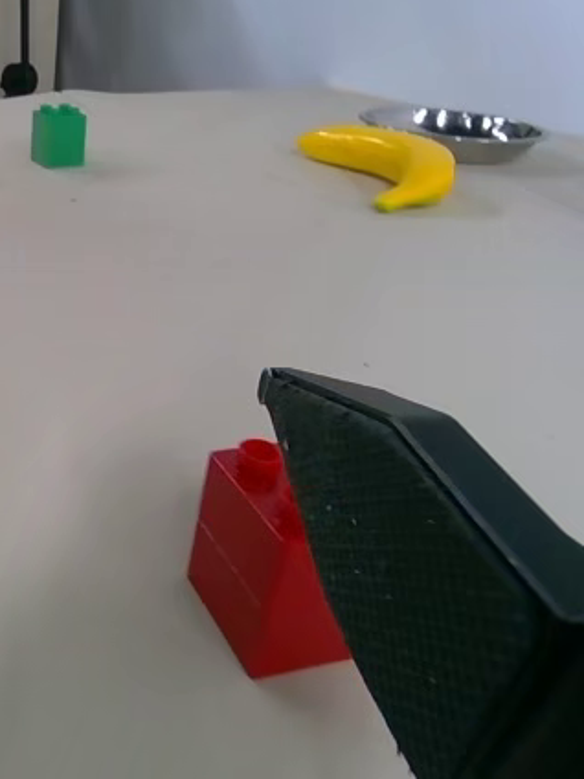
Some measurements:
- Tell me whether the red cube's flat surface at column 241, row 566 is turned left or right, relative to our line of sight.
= Left
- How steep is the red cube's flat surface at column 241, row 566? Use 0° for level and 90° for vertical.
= 86 degrees
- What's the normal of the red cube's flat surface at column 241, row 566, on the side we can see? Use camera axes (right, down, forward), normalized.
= x=-0.82, y=0.06, z=-0.57
